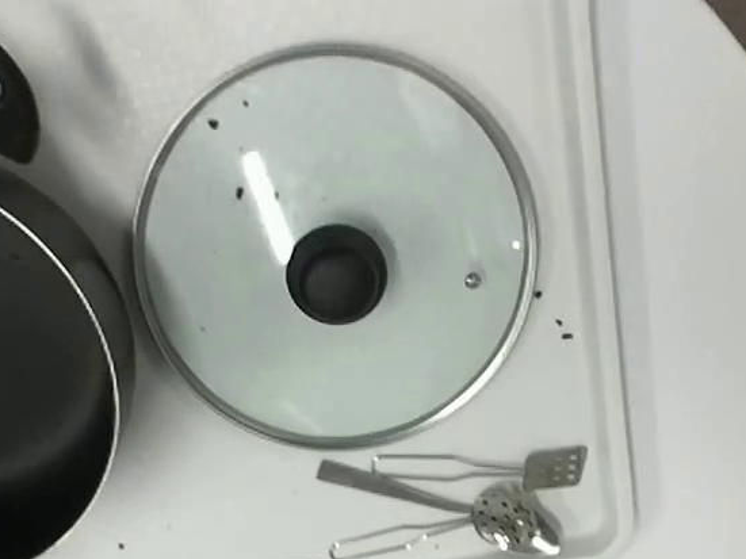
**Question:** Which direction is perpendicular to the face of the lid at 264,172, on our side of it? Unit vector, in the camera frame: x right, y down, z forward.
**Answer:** (0.01, 0.23, -0.97)

